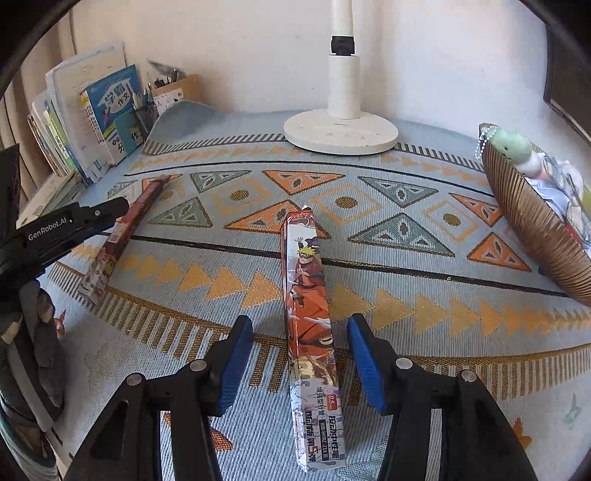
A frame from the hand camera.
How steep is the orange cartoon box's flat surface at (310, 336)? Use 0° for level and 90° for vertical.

3 degrees

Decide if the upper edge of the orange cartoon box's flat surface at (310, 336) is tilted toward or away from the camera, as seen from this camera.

away

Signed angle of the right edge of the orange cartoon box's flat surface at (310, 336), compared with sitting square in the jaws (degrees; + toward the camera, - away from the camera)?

2

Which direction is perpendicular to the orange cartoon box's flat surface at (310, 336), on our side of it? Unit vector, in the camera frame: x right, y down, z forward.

x=-0.03, y=-0.67, z=-0.74

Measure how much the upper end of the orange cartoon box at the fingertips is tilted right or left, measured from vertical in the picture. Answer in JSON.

{"direction": "left", "degrees": 6}

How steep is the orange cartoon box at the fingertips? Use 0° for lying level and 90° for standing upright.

0 degrees

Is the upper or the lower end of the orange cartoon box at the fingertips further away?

upper

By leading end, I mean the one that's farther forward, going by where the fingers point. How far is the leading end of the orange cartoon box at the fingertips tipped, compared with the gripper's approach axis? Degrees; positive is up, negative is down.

39

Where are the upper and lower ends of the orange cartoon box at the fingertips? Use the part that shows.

(295, 208) and (323, 470)

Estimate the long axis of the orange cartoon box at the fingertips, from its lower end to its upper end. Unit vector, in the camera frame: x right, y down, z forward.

x=-0.07, y=-0.74, z=0.67

